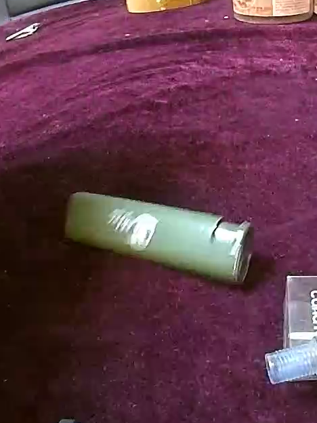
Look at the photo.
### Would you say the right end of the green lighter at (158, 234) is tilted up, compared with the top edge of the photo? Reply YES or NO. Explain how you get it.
Ends: right (250, 259); left (65, 212)
Result: NO

